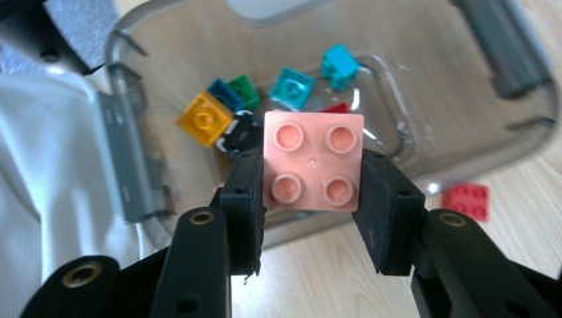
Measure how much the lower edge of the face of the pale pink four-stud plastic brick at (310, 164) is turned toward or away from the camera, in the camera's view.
Away by 6°.
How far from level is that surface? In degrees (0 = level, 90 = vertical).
15°.
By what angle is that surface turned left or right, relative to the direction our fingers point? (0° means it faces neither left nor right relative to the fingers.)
Left by 3°.
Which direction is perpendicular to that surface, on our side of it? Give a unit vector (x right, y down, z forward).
[-0.05, 0.09, -1.00]
